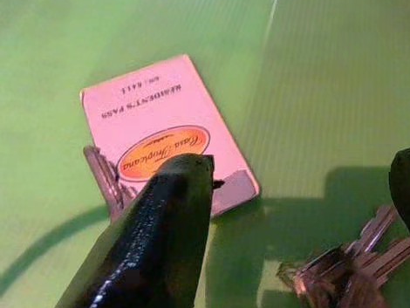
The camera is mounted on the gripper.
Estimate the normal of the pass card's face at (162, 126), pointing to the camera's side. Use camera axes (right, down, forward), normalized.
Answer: [-0.16, -0.48, -0.86]
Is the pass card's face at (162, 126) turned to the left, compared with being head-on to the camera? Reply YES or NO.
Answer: YES
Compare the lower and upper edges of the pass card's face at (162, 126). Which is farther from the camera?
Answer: Upper.
